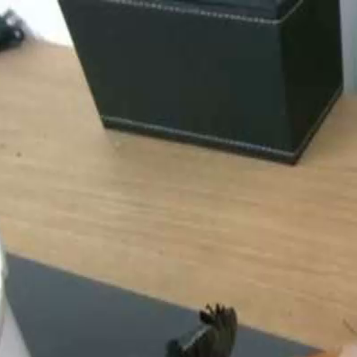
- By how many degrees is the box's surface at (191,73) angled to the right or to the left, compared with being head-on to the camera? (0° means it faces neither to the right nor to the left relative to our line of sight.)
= To the left by 37 degrees
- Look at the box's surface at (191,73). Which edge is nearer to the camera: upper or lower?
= The upper edge
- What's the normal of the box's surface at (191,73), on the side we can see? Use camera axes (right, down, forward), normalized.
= (-0.55, 0.54, -0.63)
